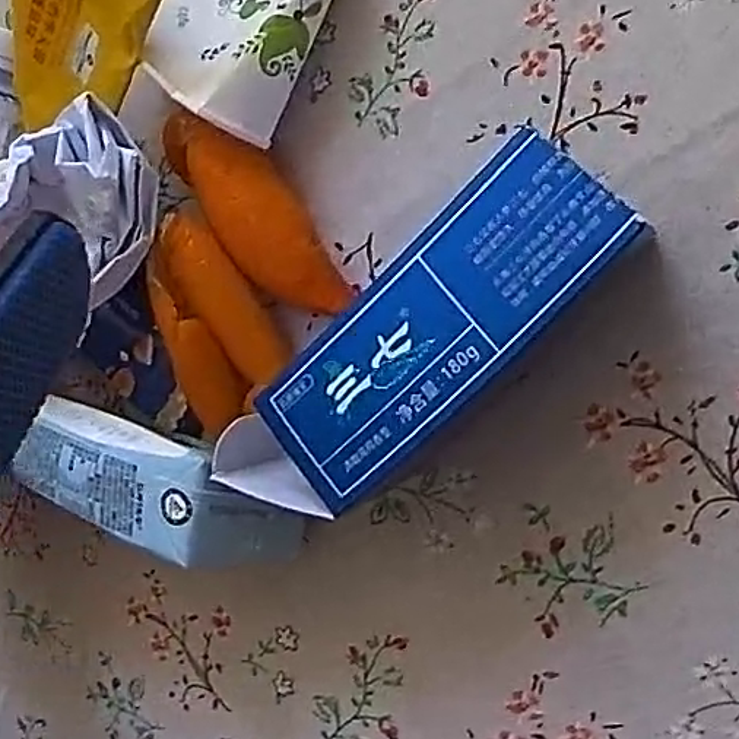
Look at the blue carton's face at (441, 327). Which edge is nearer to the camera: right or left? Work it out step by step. Normal (right, down, forward): (-0.52, -0.01, -0.86)
Result: right
